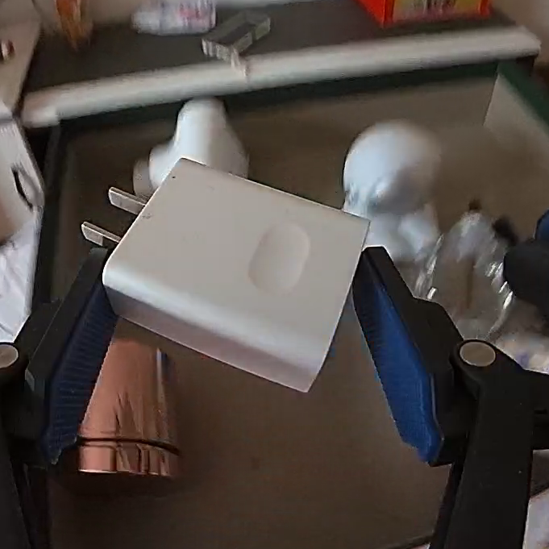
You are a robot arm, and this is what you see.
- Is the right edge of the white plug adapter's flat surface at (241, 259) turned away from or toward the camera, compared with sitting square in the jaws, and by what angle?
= 0 degrees
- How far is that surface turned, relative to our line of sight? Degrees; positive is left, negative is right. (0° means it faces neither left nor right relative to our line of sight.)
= -2
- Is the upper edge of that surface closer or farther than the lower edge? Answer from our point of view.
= Farther
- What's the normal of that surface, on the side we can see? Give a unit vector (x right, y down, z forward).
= (0.08, -0.51, -0.86)
